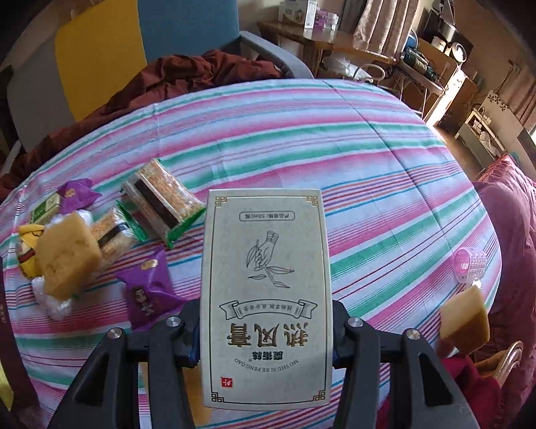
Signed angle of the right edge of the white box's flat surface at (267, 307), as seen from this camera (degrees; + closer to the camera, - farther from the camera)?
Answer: -2
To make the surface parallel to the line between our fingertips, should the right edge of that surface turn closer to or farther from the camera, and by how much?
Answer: 0 degrees
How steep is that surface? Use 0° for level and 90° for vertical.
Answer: 5 degrees
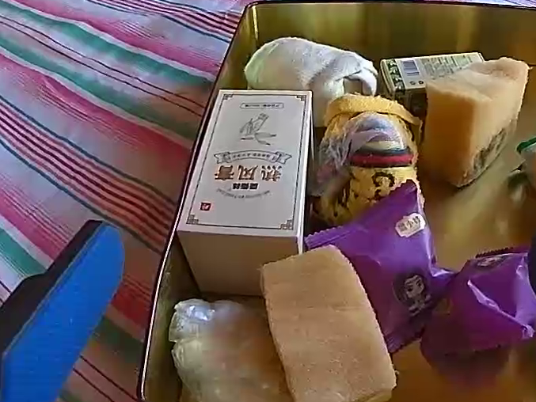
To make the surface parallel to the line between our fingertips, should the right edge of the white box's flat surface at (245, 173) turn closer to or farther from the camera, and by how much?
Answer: turn it 3 degrees farther from the camera
